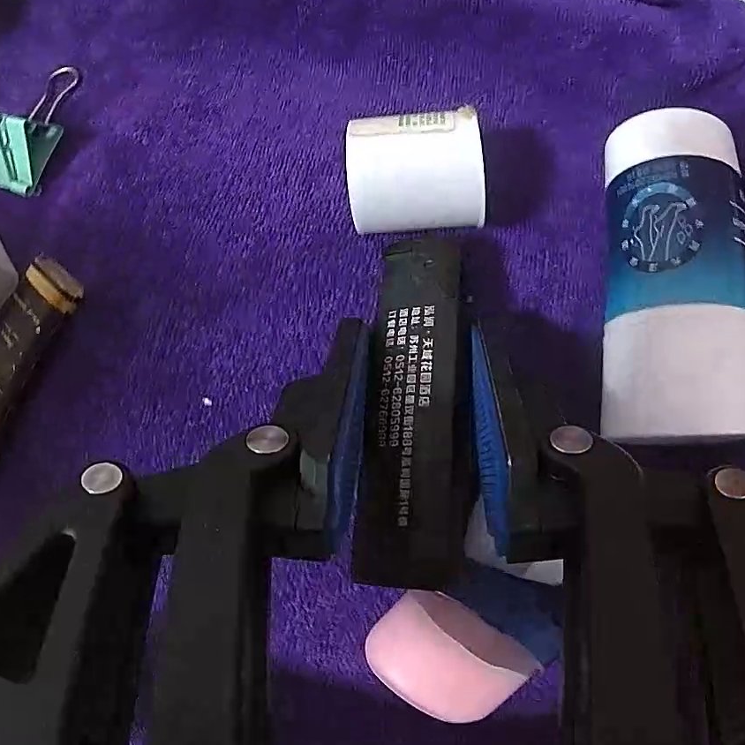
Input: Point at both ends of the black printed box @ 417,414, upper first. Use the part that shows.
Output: 423,237 and 412,589
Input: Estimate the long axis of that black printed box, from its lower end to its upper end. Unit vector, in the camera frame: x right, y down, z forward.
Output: (0.06, -0.98, 0.21)
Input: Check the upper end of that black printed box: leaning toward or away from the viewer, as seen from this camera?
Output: Away from the viewer.
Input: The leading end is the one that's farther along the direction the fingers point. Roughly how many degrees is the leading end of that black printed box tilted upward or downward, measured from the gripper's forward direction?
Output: 44° upward.
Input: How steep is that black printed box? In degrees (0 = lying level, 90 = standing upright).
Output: 4°.
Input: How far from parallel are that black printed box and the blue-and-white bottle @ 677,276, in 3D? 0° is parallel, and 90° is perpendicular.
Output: 7°.
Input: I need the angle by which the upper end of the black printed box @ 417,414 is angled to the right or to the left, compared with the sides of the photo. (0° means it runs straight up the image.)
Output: 2° to the right.
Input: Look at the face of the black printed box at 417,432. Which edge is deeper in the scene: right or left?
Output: The left edge.
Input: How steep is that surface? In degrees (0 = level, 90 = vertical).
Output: 10°.
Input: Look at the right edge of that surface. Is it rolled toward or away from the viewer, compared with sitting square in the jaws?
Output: Toward the viewer.
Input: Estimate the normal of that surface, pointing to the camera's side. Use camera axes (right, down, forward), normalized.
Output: (-0.25, -0.23, -0.94)
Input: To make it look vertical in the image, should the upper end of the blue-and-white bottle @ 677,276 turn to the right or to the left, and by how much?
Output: Turn it 3° to the right.
